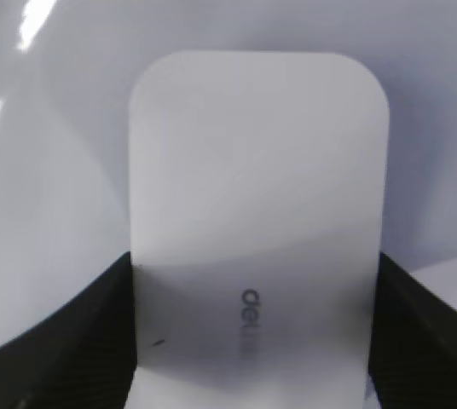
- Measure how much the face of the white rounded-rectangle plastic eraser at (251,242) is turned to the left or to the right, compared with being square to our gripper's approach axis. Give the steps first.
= Normal (right, down, forward): [-0.08, 0.24, -0.97]
Fingers: [0.03, -0.45, 0.89]
Result: 2 degrees left
